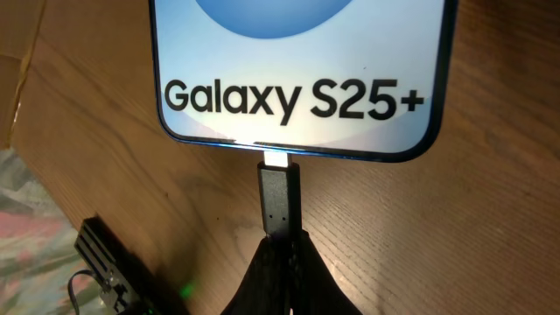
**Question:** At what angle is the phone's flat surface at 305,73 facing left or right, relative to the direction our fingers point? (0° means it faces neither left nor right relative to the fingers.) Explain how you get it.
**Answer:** Normal (right, down, forward): [-0.29, 0.25, -0.93]
Fingers: [0.00, -0.42, 0.91]
Result: left by 17°

